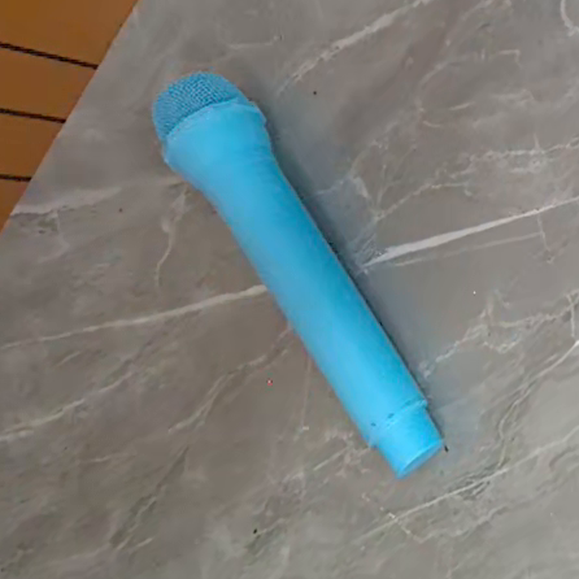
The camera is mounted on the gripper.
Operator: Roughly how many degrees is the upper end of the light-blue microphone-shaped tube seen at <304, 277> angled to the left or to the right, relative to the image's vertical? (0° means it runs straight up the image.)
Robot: 32° left
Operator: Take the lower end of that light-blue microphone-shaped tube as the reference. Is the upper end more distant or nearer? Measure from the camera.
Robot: More distant
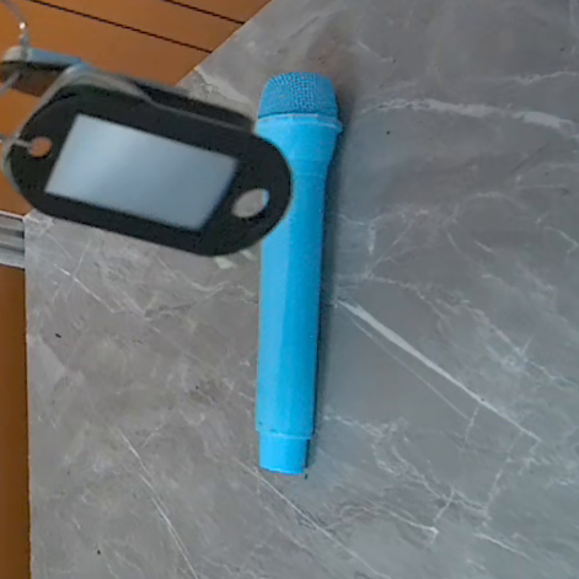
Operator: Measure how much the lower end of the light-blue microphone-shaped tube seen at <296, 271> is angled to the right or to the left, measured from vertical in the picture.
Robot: 6° left
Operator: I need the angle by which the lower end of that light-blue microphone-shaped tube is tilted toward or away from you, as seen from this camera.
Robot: 5° toward
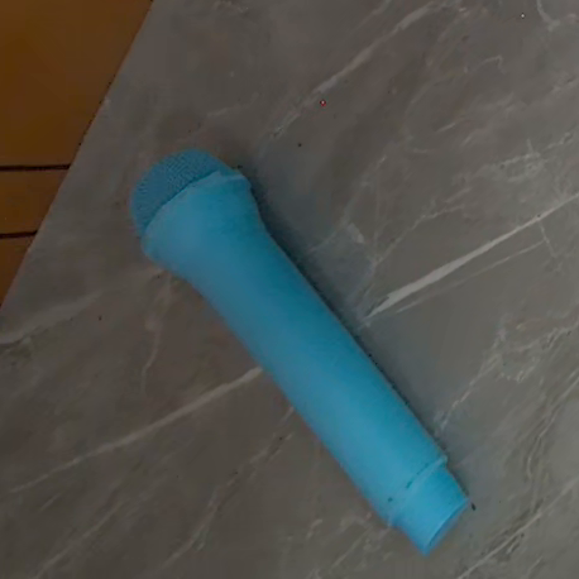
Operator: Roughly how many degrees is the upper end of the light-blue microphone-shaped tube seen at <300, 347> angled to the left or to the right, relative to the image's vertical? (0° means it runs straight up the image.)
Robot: 38° left
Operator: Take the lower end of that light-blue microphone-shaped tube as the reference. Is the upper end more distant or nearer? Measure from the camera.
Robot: More distant
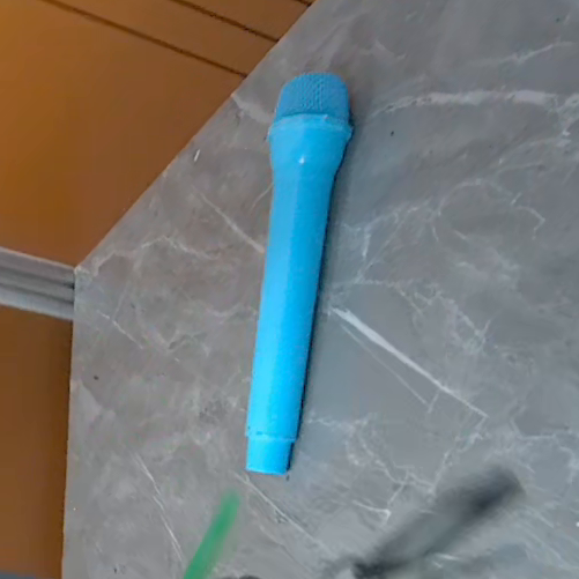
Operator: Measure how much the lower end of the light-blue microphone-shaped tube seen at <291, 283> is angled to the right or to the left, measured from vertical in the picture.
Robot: 7° left
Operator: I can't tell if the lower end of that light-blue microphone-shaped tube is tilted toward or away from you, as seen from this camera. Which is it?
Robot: Toward
